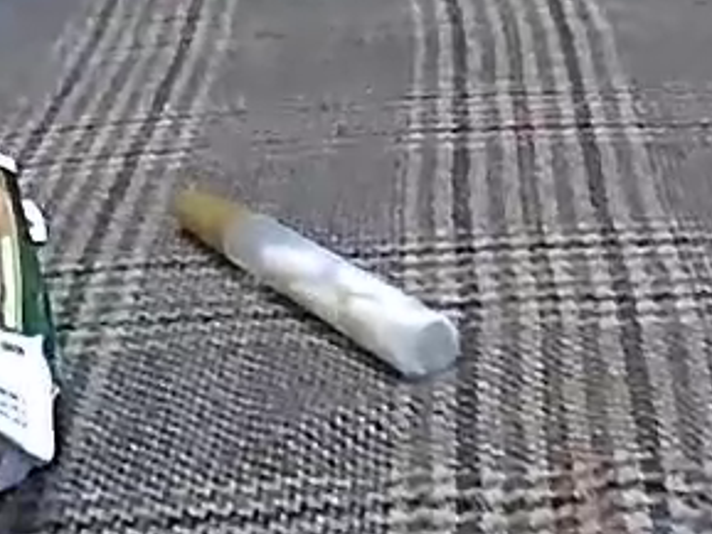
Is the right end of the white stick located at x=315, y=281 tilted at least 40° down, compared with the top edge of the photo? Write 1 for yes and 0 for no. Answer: 0
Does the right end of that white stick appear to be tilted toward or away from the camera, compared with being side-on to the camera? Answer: toward the camera
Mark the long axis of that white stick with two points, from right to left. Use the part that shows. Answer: x=455, y=366 and x=172, y=201
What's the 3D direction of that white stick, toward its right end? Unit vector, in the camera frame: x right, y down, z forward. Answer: x=0.55, y=0.31, z=-0.78
